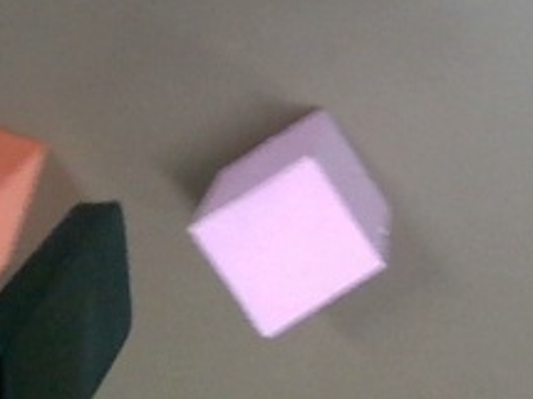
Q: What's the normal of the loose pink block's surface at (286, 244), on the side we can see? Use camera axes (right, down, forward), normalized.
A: (-0.15, 0.35, -0.92)
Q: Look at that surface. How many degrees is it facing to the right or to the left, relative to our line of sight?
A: Left by 8 degrees
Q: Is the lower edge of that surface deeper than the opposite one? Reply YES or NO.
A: YES
